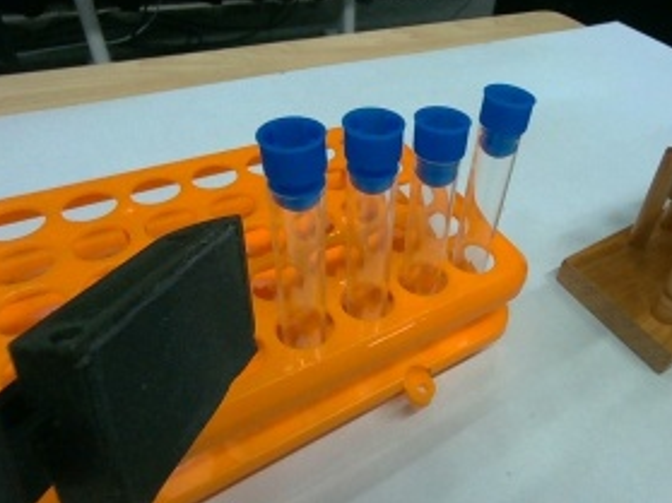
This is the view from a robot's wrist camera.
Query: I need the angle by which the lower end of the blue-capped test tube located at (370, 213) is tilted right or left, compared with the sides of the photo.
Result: 3 degrees left
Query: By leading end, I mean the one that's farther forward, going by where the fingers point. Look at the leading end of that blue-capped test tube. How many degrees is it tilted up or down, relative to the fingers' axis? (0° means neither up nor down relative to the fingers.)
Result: 66 degrees down
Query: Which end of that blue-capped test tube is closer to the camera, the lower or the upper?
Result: upper
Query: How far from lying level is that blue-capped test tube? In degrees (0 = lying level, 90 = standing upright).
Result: 89 degrees
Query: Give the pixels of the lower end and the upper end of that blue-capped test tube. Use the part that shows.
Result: (365, 318) and (375, 107)
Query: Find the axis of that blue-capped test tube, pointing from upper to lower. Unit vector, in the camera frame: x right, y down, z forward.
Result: [0.01, 0.70, 0.72]
